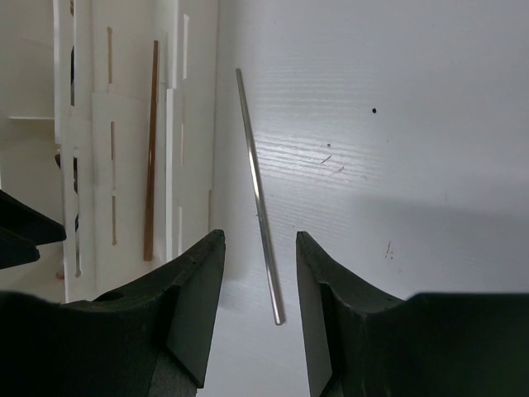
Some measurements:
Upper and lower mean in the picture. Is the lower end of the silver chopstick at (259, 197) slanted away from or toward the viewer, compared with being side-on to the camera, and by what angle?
away by 3°

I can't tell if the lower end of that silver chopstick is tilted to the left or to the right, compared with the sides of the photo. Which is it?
right

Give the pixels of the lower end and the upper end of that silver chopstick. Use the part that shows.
(280, 325) and (238, 68)

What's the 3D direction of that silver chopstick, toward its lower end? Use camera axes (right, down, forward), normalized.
(0.16, 0.99, 0.05)

